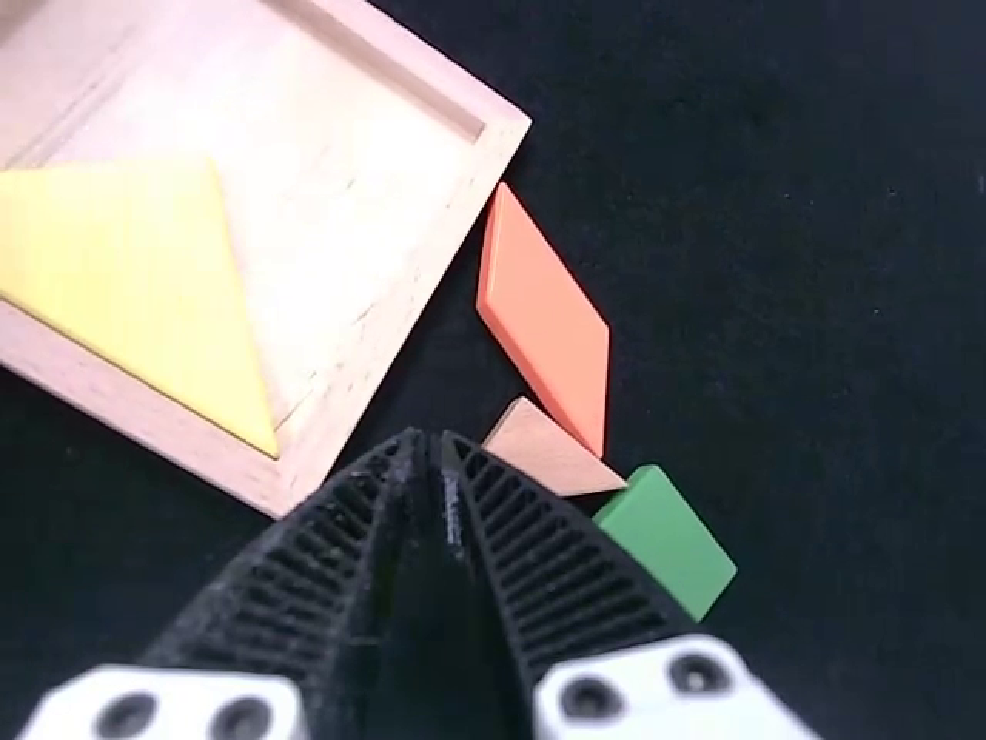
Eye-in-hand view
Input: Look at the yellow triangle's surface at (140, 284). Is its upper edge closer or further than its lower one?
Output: Further
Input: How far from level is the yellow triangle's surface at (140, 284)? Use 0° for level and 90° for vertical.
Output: 1°
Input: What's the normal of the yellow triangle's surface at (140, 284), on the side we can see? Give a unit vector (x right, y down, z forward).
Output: (0.36, -0.25, -0.90)
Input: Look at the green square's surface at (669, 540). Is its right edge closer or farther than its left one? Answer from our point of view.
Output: Farther
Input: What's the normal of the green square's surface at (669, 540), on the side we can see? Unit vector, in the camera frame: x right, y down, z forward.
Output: (0.36, -0.23, -0.90)
